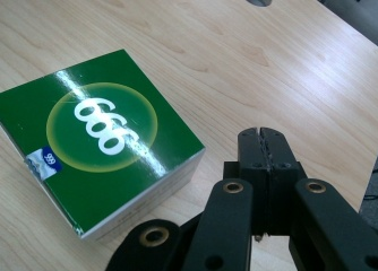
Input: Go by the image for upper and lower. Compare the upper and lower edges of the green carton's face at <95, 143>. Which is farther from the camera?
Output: upper
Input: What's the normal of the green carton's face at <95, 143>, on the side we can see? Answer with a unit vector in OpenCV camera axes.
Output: (0.13, -0.41, -0.90)
